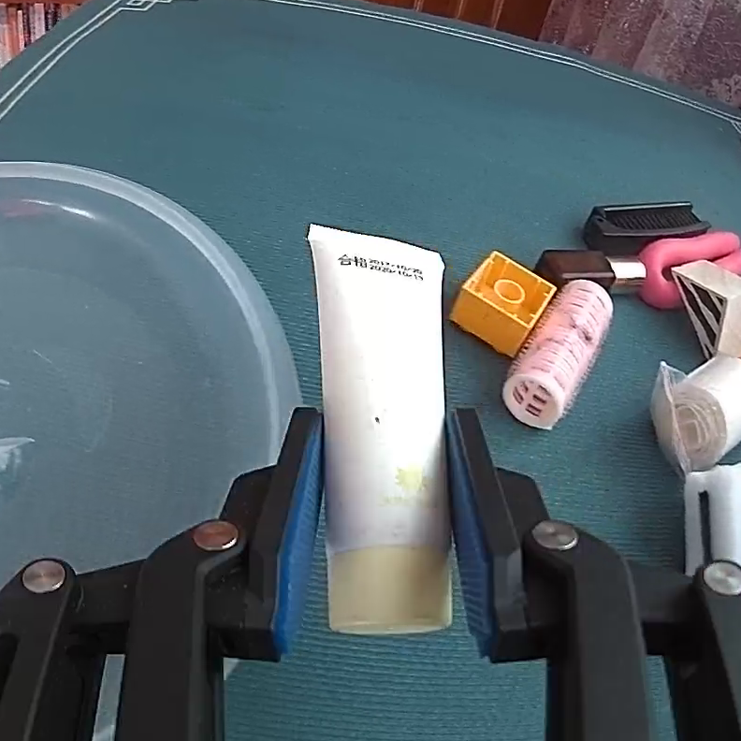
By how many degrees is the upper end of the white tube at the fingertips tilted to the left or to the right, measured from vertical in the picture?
2 deg left

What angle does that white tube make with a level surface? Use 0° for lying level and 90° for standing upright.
15 deg

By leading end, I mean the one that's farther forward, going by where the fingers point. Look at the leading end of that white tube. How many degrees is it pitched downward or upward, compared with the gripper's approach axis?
45 deg up

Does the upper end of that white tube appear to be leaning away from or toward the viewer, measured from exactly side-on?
away

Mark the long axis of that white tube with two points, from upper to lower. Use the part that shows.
(377, 222) and (391, 633)

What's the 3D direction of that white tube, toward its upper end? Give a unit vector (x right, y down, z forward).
[-0.02, -0.93, 0.36]

